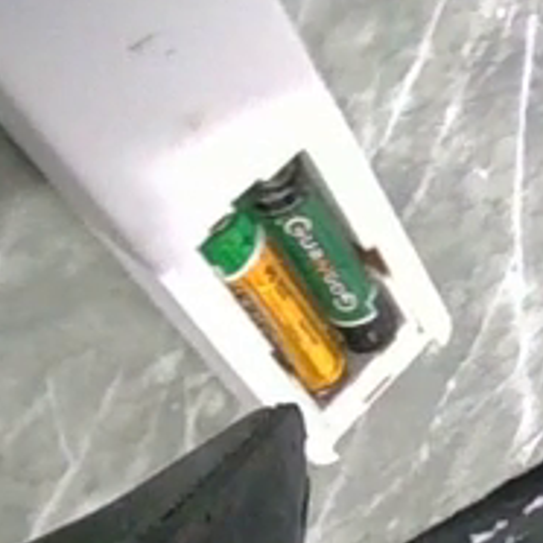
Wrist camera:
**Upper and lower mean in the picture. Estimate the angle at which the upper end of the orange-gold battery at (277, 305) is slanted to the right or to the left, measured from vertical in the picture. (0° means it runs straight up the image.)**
left by 35°

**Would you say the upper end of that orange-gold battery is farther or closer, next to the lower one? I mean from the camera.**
closer

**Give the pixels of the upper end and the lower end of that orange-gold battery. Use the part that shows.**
(219, 222) and (335, 386)

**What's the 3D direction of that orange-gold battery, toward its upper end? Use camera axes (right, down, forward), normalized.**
(-0.39, -0.58, -0.71)

